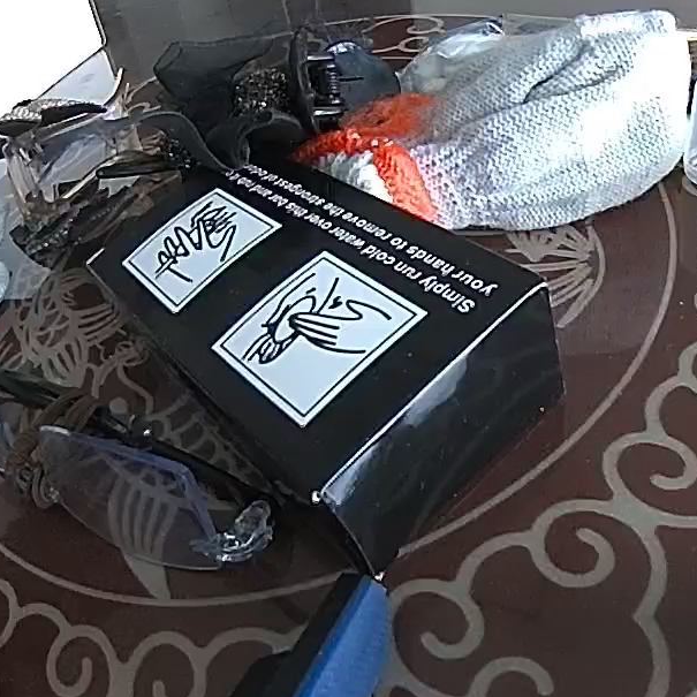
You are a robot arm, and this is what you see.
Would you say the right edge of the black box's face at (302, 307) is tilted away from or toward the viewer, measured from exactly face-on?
Toward
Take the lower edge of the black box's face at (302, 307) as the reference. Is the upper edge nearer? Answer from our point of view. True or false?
False
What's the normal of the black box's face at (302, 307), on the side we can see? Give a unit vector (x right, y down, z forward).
(-0.27, -0.63, -0.72)
